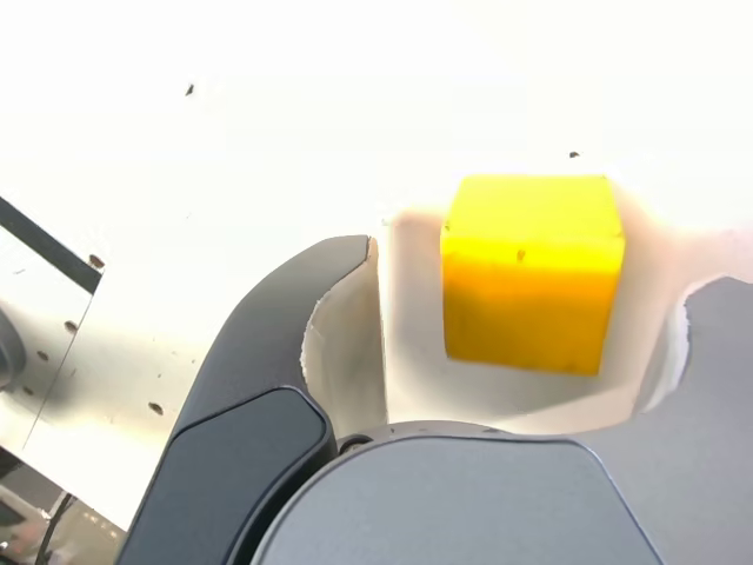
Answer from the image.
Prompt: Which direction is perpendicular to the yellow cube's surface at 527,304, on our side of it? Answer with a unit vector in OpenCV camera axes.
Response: x=-0.31, y=0.49, z=-0.81

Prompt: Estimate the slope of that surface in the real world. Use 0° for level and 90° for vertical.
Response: 3 degrees

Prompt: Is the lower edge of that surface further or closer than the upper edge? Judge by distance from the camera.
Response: further

